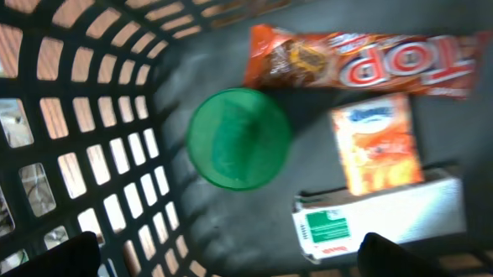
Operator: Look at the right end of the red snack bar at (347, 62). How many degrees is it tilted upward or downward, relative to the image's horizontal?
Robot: 2° down
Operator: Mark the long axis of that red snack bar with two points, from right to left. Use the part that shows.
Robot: (480, 67) and (246, 58)
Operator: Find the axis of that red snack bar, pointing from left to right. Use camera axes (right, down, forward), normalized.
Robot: (0.99, 0.08, -0.10)
